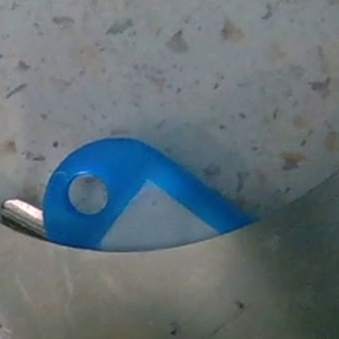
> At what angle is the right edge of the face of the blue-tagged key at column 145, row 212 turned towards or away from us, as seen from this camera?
8° towards us.
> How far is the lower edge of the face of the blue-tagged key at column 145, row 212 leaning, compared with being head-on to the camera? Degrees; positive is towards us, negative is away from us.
-12
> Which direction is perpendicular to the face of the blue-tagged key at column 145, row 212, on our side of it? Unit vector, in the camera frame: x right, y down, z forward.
(-0.10, 0.15, -0.98)
